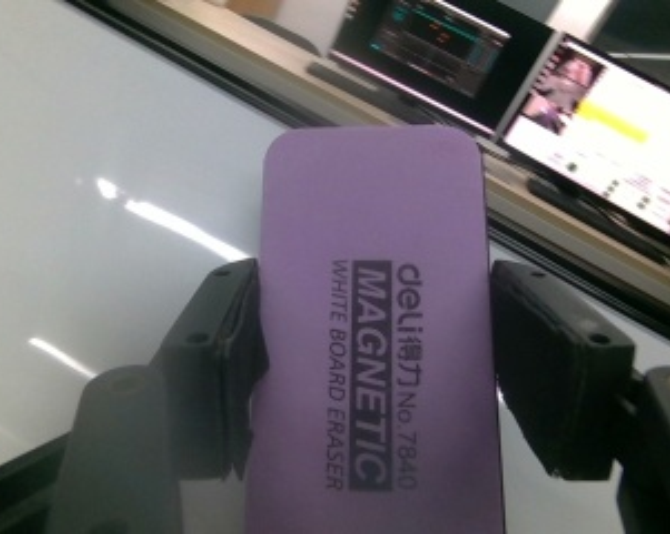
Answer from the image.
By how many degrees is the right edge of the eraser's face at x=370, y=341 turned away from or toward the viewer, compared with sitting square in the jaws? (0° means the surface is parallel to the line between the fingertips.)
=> 0°
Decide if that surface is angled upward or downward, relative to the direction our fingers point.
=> up
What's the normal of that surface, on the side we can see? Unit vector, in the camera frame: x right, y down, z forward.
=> (0.02, -0.15, -0.99)
